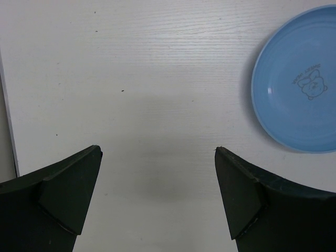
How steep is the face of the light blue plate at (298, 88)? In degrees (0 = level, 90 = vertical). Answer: 2 degrees
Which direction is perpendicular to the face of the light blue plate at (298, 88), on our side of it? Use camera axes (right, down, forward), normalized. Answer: x=-0.03, y=0.17, z=-0.99
